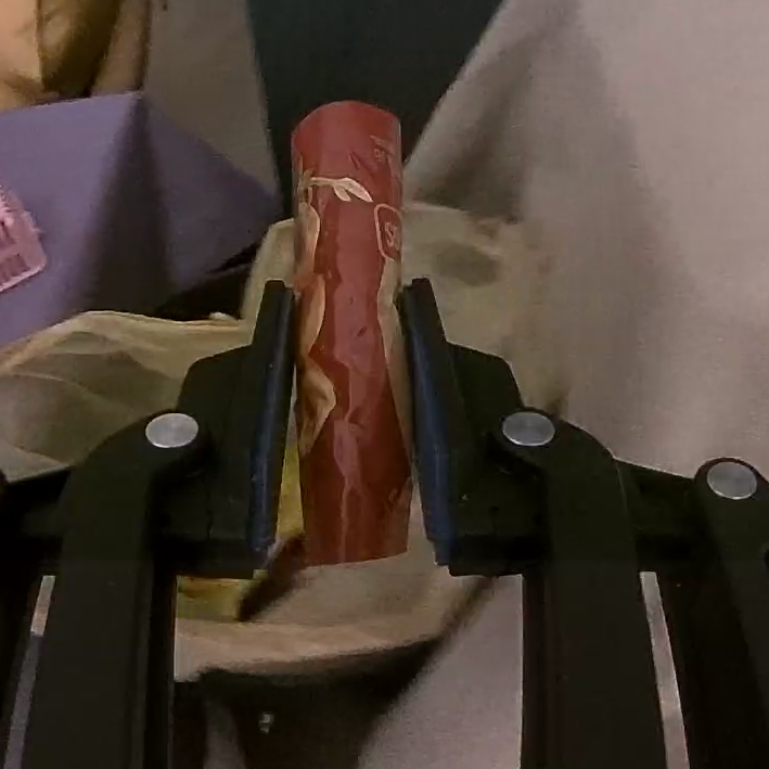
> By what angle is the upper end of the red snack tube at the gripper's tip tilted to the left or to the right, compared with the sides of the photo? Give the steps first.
Ends: upper (346,102); lower (354,564)
Result: 1° to the left
